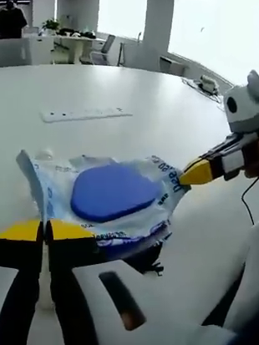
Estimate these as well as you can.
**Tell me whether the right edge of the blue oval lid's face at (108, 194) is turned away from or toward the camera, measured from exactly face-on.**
Away.

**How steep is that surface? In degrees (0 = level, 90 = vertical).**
6 degrees.

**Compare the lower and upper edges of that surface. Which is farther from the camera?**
Upper.

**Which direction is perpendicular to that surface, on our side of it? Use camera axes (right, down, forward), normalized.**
(0.39, -0.71, -0.58)

